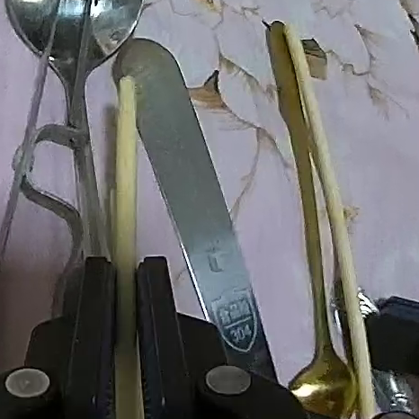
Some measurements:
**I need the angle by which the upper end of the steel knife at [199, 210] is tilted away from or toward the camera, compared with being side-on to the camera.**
Away from the camera by 11 degrees.

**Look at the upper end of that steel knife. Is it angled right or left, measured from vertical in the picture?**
Left.

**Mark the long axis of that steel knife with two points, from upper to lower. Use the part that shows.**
[140, 36] and [255, 385]

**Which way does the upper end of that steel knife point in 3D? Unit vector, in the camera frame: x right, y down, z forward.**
(-0.32, -0.93, 0.16)

